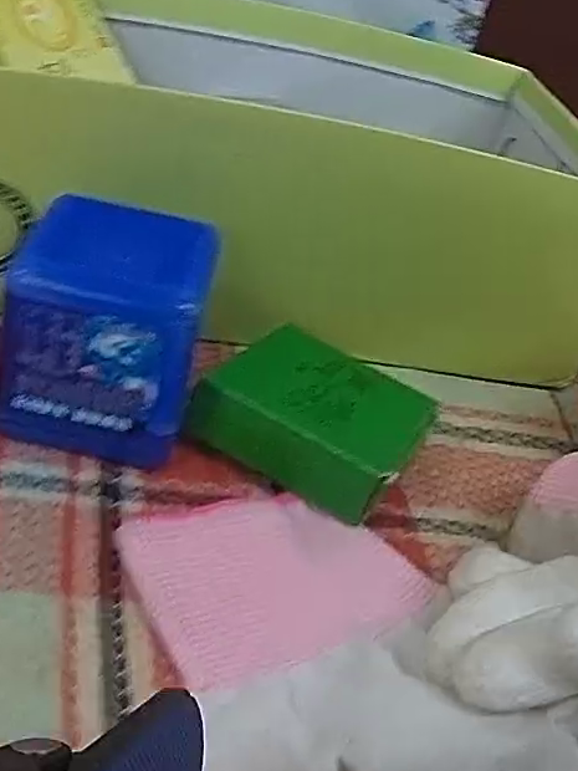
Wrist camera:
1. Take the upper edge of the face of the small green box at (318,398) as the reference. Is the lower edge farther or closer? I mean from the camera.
closer
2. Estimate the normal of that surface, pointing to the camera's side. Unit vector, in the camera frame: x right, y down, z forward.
[0.32, -0.81, -0.49]
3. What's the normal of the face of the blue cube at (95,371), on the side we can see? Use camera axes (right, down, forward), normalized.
[-0.03, 0.55, -0.83]
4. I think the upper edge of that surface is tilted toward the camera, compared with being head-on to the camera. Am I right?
yes
